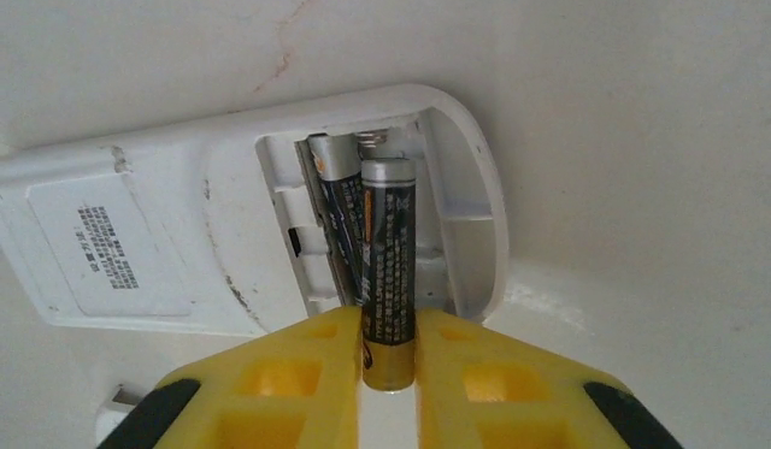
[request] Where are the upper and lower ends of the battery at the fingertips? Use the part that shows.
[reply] [391, 159] and [387, 390]
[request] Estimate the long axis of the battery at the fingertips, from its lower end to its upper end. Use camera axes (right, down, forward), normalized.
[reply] x=0.01, y=-0.96, z=-0.27
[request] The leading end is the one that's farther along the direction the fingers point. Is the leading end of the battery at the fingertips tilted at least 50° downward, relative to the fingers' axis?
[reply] no
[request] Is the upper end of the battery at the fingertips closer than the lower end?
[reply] yes
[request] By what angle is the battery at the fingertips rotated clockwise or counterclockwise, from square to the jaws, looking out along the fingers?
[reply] clockwise by 1°
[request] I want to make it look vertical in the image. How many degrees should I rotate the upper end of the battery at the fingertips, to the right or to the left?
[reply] turn it to the left by 1°
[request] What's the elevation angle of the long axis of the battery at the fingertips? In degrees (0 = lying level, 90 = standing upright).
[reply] 12°
